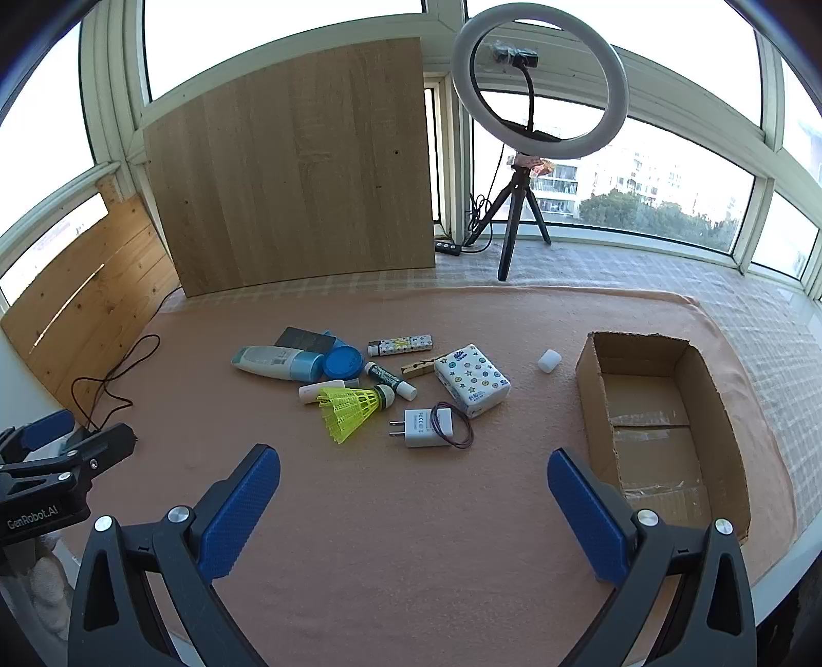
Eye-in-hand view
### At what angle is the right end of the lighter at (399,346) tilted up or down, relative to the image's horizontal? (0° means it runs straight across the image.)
Up by 7°.

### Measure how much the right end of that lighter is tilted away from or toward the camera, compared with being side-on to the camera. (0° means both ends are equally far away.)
Toward the camera by 2°.

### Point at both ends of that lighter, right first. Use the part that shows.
(432,342) and (367,350)

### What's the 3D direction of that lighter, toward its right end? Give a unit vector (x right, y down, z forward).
(0.99, -0.12, 0.00)

